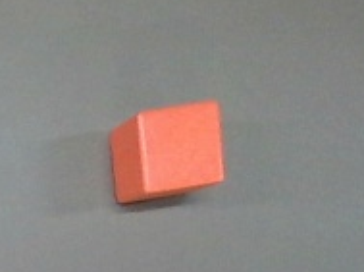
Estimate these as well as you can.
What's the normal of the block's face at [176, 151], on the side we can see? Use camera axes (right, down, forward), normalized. (0.42, -0.16, -0.89)
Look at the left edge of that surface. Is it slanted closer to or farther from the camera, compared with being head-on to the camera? Closer
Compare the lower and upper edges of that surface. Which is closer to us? Lower
